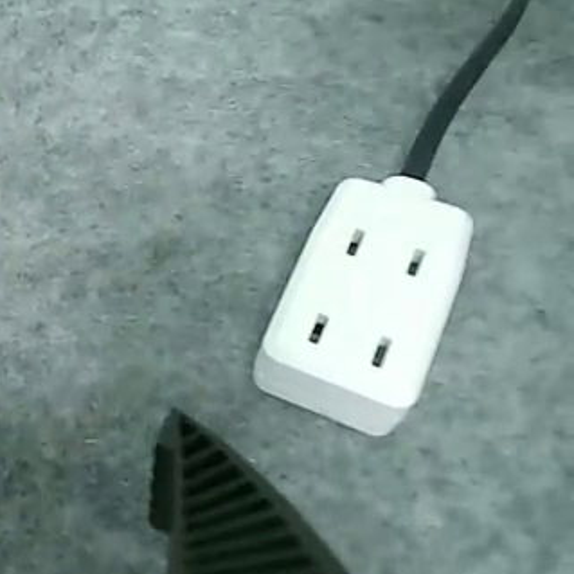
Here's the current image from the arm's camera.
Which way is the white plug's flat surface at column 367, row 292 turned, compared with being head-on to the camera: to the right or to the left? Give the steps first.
Normal (right, down, forward): (0.13, -0.47, -0.87)
Result: Right
